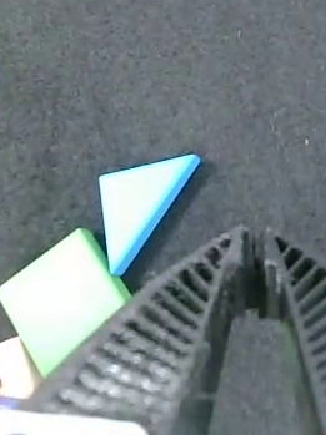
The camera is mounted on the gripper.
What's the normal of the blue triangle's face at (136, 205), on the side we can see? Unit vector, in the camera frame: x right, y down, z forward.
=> [-0.35, -0.12, -0.93]
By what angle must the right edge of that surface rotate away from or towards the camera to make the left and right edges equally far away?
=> turn it 23 degrees away from the camera
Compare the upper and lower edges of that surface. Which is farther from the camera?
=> the upper edge
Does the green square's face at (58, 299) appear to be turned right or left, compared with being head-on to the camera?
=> left
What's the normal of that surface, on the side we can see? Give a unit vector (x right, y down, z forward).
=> [-0.36, -0.13, -0.92]
